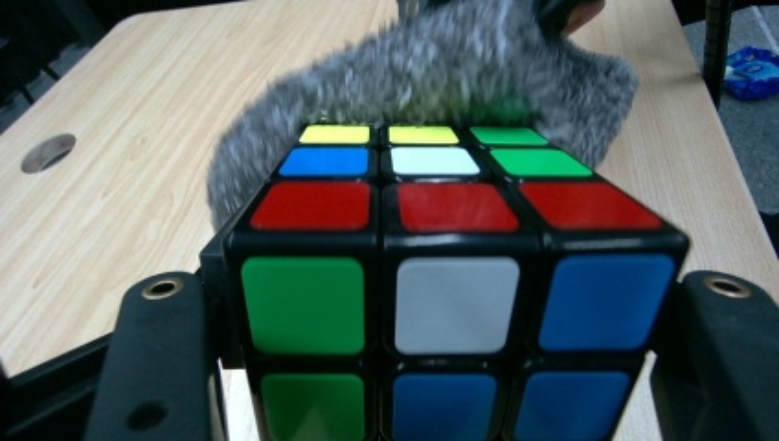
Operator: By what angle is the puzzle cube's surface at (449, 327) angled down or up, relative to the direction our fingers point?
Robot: 8 deg down.
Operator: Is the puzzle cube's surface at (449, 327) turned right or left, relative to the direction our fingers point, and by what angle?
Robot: 1 deg left.
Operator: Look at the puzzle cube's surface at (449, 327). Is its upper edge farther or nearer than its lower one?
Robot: Nearer.
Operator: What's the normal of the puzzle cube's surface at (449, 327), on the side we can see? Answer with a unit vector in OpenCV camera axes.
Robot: (-0.01, 0.43, -0.90)
